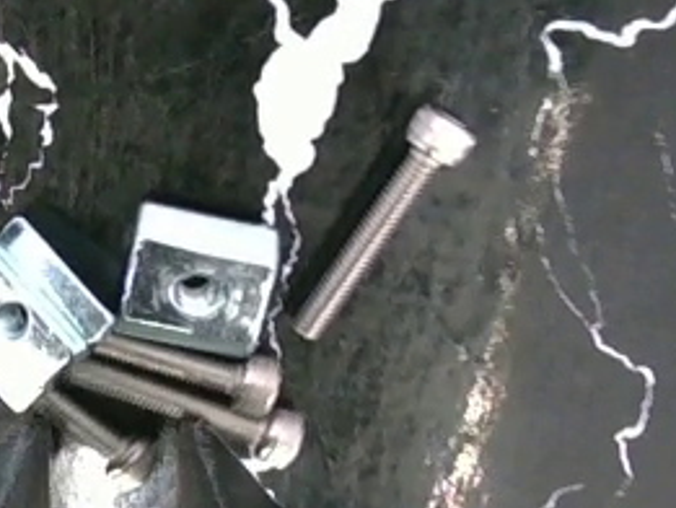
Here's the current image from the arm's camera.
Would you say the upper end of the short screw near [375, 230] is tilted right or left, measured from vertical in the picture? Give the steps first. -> Ends: upper [451, 117]; lower [302, 338]
Result: Right.
